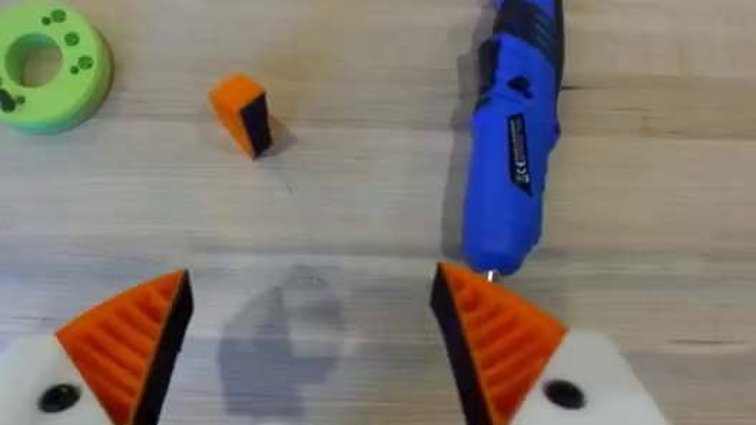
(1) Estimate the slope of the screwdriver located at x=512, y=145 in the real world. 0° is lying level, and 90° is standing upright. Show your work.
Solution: Ends: lower x=493, y=275; upper x=532, y=0
Axis, upper to lower (right, down, forward): [-0.16, 0.96, -0.23]
Up: [0.15, -0.18, -0.97]
Result: 2°
